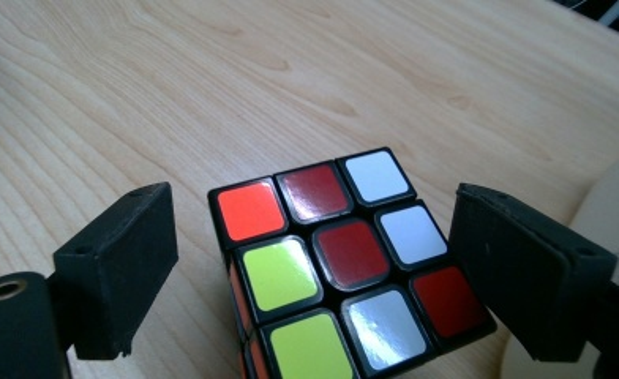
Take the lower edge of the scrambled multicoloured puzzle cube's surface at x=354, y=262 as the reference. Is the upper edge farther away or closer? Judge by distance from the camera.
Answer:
Farther away.
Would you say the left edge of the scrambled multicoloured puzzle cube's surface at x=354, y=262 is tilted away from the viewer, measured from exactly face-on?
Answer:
No.
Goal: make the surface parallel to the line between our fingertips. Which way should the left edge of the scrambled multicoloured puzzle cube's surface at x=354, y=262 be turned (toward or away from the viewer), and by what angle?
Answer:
Turn it away from the viewer by 4 degrees.
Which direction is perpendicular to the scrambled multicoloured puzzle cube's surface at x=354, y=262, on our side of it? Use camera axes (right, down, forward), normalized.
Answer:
x=0.14, y=-0.49, z=-0.86
